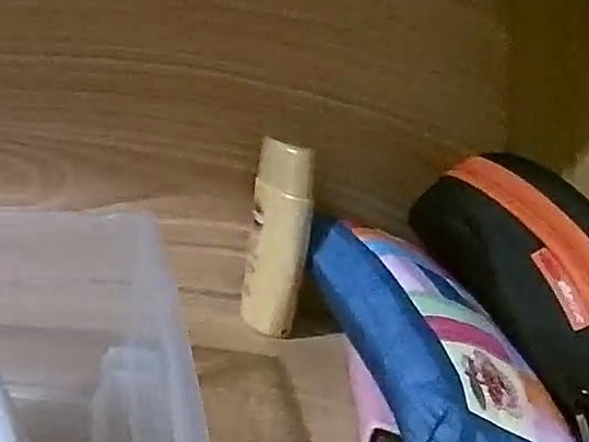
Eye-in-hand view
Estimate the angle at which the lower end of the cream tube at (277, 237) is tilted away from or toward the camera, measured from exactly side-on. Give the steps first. Ends: lower (263, 333); upper (286, 142)
Axis, upper to lower (right, down, forward): (-0.19, 0.95, 0.25)
Result: 17 degrees away
